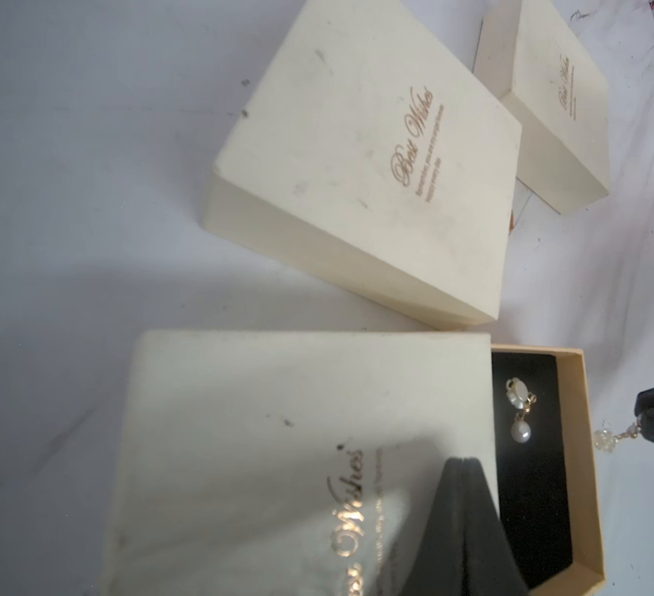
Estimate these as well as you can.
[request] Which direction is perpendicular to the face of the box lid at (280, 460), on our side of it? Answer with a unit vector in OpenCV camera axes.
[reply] x=0.30, y=-0.18, z=-0.94
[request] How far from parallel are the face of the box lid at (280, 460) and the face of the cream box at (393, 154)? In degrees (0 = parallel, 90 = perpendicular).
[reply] 0 degrees.
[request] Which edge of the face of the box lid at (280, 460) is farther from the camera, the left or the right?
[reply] Right.
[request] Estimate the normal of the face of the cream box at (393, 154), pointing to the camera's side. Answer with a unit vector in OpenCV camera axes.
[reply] x=0.30, y=-0.18, z=-0.94
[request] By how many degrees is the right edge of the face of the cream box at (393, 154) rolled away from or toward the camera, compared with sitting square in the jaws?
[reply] Away by 39 degrees.
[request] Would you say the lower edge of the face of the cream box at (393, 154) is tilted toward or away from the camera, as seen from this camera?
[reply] Toward.
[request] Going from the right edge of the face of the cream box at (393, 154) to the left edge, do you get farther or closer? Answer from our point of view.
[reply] Closer.
